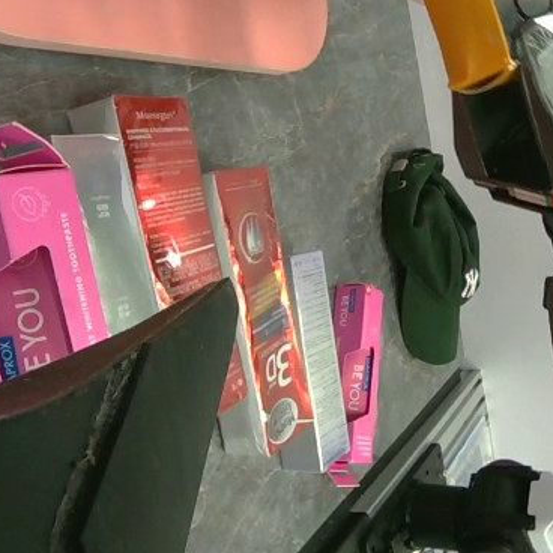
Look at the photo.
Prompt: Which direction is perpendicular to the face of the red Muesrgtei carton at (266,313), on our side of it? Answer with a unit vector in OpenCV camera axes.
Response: x=0.82, y=-0.05, z=-0.58

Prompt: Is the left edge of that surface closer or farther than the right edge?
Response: closer

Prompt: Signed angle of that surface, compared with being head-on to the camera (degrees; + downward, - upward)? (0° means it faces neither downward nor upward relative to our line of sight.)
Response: -2

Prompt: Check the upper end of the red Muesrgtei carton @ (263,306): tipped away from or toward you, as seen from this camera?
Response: toward

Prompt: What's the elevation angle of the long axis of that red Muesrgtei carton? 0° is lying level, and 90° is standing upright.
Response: 1 deg

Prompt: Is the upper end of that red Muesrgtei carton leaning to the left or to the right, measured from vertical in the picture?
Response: left

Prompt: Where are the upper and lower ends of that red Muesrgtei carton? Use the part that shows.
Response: (236,167) and (291,450)

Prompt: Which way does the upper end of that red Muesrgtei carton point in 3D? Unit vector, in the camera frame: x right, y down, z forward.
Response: x=-0.19, y=-0.97, z=-0.18

